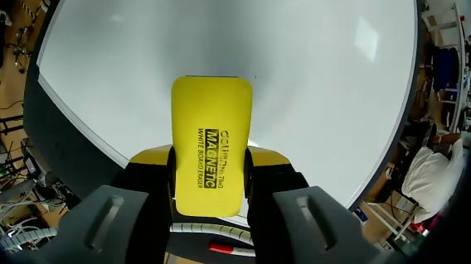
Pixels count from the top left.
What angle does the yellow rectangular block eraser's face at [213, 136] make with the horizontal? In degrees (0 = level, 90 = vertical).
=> 6°
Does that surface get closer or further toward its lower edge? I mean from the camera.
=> Further
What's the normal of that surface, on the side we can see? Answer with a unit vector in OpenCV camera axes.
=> x=0.14, y=0.25, z=-0.96
